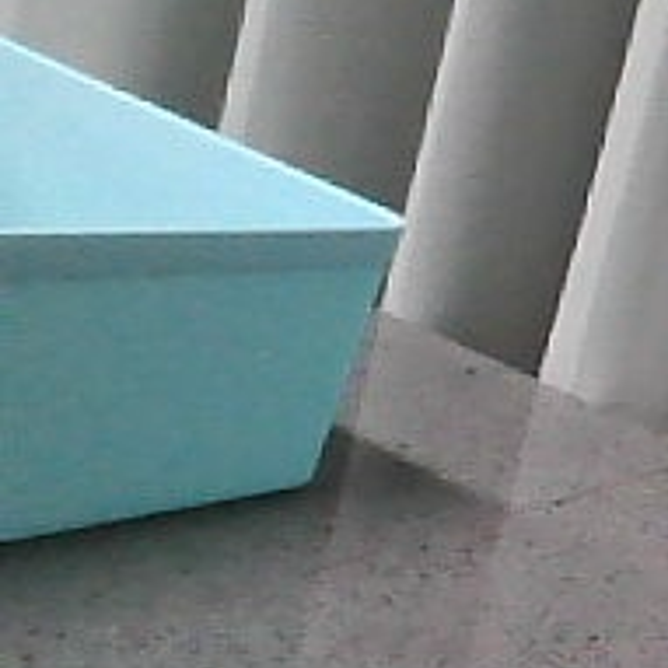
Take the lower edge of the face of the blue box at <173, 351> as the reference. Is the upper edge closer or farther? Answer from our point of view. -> closer
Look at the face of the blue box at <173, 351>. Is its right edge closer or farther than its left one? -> farther
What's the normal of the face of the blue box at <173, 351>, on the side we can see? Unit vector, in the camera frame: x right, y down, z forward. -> x=0.67, y=0.44, z=-0.61
